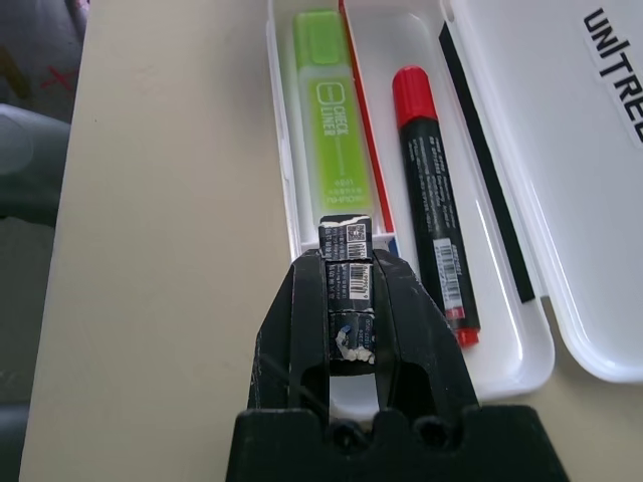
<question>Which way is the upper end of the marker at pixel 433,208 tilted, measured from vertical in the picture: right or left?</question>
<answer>left</answer>
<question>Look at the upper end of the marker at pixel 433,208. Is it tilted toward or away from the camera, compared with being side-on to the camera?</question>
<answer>away</answer>
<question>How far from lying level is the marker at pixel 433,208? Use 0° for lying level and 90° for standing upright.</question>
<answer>1°</answer>
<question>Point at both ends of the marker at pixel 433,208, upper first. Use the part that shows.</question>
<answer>406,67 and 459,348</answer>
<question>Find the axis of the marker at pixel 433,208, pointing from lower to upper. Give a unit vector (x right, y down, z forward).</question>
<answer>[-0.07, -0.93, 0.36]</answer>
